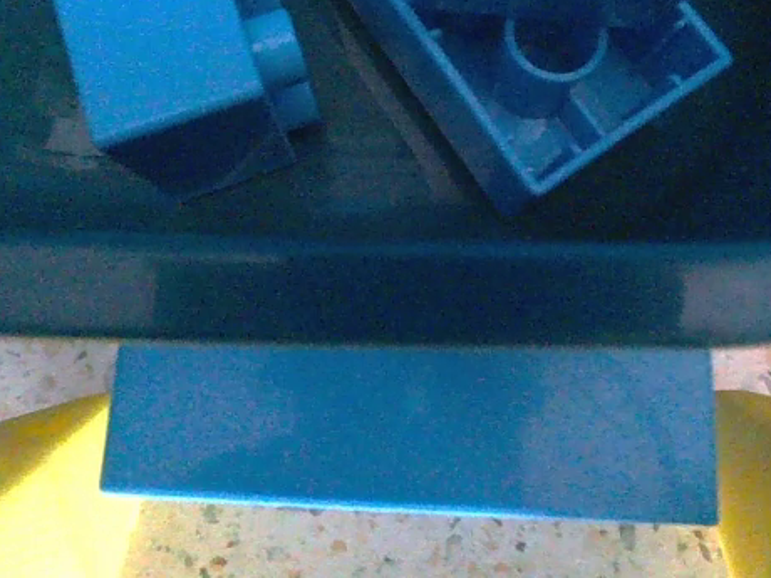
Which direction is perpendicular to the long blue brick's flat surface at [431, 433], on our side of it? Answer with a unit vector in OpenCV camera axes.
[-0.04, -0.03, -1.00]
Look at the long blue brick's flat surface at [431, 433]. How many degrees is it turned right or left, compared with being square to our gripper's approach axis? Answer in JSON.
{"direction": "none", "degrees": 0}
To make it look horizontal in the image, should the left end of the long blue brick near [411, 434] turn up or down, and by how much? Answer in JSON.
{"turn": "none", "degrees": 0}
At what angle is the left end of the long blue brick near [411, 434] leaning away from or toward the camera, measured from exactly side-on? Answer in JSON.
{"direction": "none", "degrees": 0}
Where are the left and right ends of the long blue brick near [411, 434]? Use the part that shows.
[105, 430] and [720, 435]
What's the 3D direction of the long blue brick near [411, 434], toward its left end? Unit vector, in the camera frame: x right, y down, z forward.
[-1.00, -0.01, 0.04]
